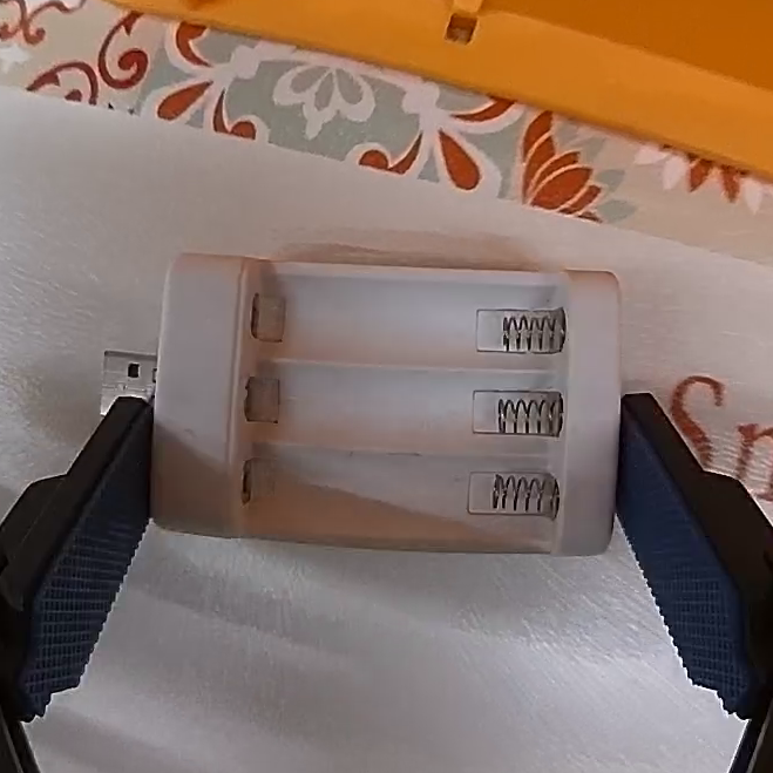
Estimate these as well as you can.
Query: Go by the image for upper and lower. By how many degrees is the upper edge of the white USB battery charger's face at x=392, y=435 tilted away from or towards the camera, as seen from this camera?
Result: 0°
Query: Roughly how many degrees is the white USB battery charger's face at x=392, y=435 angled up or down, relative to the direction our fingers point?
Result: 32° up
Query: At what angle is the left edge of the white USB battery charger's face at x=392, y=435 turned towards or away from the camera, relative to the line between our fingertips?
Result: 4° away
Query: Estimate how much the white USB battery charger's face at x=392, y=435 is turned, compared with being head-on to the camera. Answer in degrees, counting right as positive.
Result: -3
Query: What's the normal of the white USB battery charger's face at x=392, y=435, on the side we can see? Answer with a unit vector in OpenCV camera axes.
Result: [-0.06, -0.07, -1.00]
